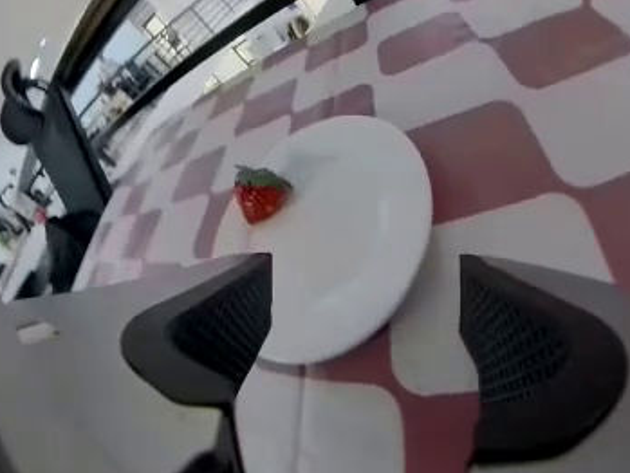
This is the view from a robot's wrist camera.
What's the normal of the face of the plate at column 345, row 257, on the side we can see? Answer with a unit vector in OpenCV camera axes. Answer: (-0.60, -0.33, -0.73)
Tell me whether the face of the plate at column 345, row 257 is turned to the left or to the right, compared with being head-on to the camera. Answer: left
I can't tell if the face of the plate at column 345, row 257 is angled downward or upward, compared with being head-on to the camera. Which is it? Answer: up
